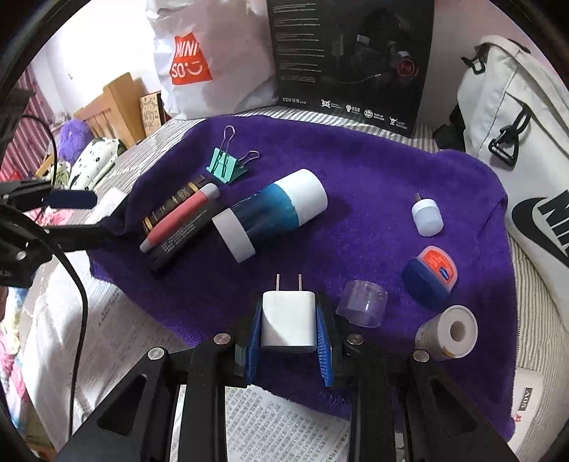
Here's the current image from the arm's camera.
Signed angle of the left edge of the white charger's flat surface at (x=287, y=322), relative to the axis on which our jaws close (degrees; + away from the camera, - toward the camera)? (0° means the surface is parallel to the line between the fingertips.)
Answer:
2
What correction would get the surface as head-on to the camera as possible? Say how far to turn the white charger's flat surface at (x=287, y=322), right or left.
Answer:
turn it 2° right
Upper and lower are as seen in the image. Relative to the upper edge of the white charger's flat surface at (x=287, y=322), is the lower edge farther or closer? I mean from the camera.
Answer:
closer
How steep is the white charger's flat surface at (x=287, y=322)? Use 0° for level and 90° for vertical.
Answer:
4°
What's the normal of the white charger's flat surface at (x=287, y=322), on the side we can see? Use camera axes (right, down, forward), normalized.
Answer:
x=-0.04, y=-0.55, z=-0.83
